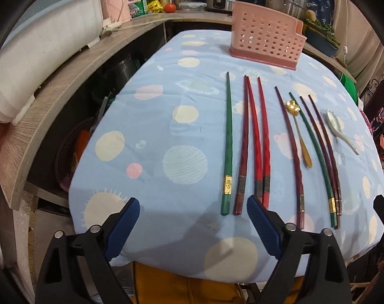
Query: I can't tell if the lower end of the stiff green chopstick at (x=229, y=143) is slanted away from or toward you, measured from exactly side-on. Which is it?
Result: toward
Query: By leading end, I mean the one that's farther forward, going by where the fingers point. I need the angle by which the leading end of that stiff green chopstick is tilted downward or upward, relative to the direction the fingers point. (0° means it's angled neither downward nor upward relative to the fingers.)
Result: 47 deg up
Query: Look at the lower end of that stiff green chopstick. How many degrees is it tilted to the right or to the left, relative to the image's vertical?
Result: 1 deg left
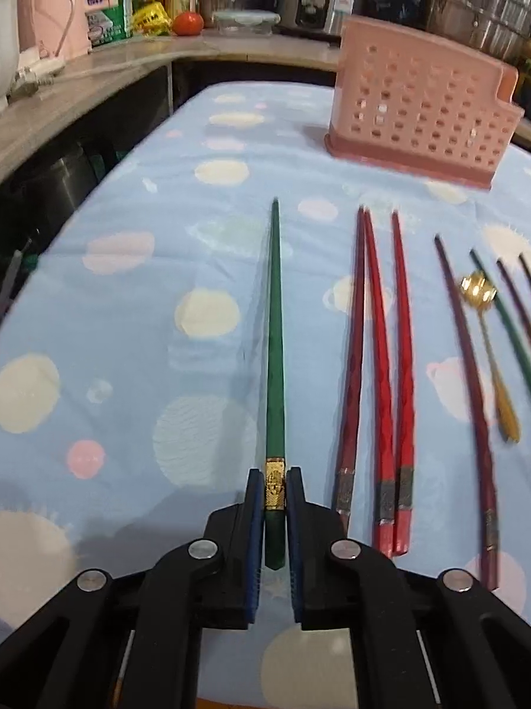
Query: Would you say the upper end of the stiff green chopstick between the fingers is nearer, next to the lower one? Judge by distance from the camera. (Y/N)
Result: N
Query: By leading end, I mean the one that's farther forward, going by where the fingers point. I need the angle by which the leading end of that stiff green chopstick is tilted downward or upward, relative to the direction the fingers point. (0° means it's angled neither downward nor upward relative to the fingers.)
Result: 37 deg up
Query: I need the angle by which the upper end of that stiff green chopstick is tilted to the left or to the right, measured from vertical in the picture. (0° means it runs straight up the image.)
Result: 0 deg
